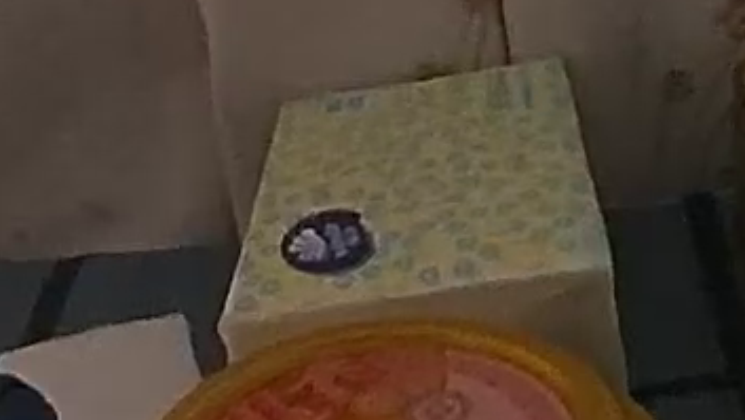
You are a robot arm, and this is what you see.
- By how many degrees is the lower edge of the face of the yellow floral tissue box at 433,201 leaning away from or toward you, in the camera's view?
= toward by 61°
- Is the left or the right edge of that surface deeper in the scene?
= left
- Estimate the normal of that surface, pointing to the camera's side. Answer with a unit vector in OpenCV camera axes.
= x=-0.17, y=-0.86, z=-0.48
